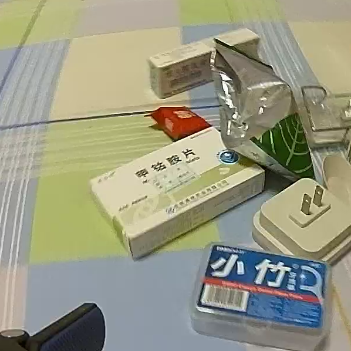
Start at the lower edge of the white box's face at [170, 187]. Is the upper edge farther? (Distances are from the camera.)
Yes
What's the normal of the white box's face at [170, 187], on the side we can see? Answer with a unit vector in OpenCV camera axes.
[-0.05, -0.72, -0.69]
